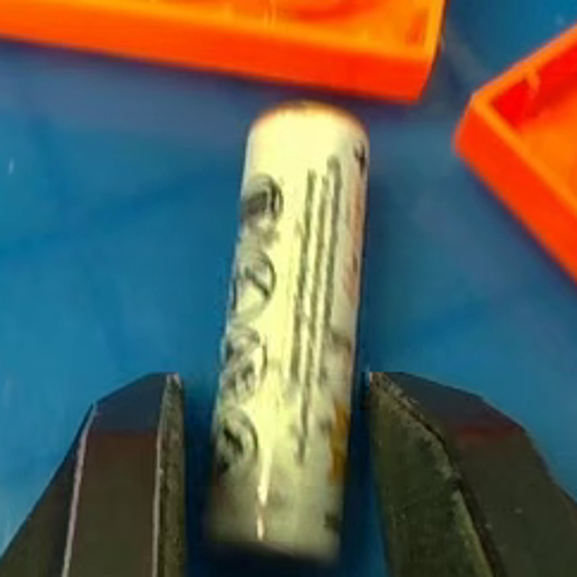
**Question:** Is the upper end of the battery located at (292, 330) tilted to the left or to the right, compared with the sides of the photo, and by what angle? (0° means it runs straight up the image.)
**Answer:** right by 6 degrees

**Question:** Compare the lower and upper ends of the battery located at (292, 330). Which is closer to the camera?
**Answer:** lower

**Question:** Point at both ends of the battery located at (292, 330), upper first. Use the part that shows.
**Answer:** (317, 103) and (266, 555)

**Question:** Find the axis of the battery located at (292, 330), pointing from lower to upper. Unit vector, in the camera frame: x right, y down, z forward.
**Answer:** (0.10, -0.91, 0.40)

